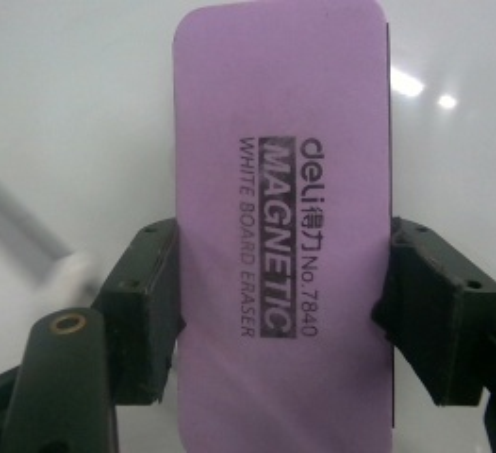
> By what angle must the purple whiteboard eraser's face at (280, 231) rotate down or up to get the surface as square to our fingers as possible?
Turn it down by 13 deg.
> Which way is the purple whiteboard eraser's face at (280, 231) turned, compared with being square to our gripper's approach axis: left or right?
Left.
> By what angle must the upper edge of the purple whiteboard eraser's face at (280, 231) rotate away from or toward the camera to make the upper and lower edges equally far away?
Turn it away from the camera by 6 deg.
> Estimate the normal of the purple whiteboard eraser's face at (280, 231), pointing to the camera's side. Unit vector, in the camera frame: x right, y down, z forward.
[-0.13, 0.09, -0.99]
